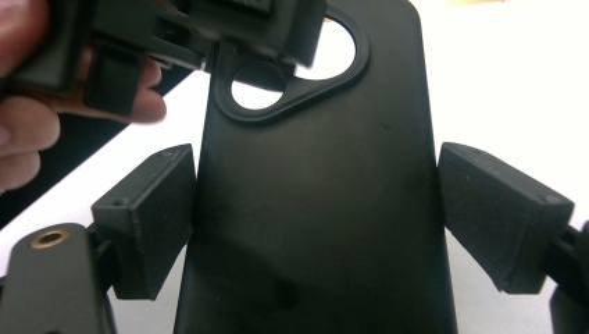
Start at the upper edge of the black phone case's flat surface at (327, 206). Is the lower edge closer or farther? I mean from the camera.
Closer
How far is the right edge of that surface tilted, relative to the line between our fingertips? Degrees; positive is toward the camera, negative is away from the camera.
1
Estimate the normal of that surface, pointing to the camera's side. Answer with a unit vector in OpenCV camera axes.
[-0.01, -0.29, -0.96]
